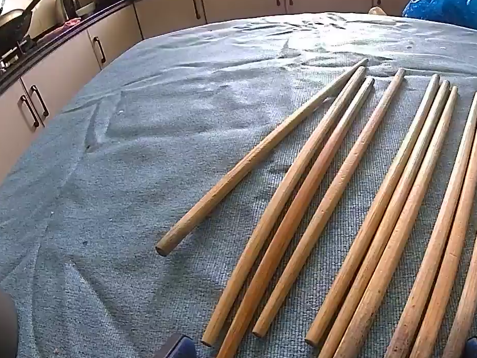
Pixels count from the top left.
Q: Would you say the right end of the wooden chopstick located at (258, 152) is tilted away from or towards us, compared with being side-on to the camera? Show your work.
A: Ends: right (367, 61); left (160, 255)
Axis, left to right (right, down, forward): (0.61, -0.61, 0.50)
Result: away
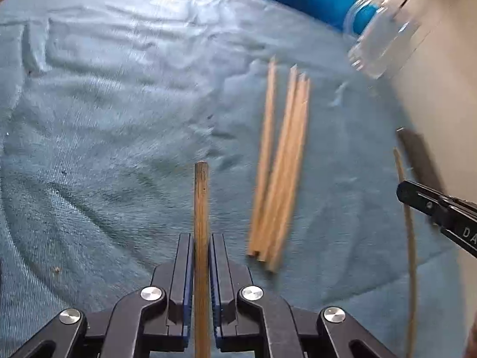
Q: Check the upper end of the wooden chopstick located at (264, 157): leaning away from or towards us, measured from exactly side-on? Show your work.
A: Ends: upper (273, 58); lower (250, 255)
Axis, lower to upper (right, down, forward): (0.16, -0.82, 0.55)
Result: away
